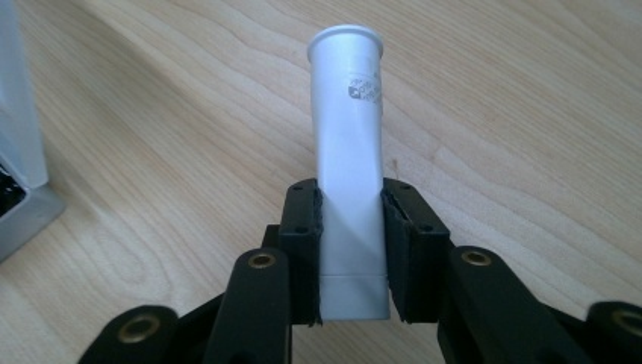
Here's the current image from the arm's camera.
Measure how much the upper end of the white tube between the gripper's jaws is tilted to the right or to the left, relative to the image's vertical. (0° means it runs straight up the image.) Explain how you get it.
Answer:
Ends: upper (x=345, y=25); lower (x=354, y=319)
Result: 2 deg left
